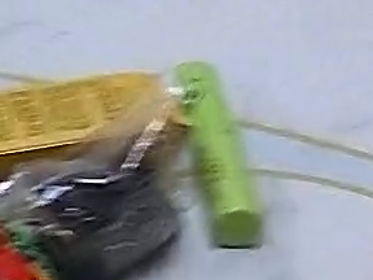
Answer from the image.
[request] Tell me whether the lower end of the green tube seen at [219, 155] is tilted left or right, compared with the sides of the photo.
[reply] Right
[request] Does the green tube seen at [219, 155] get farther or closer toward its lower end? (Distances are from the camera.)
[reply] Closer
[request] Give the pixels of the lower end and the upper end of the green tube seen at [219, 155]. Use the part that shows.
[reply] [244, 249] and [190, 62]
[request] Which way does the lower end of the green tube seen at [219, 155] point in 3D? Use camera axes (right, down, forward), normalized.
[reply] x=0.16, y=0.66, z=-0.73
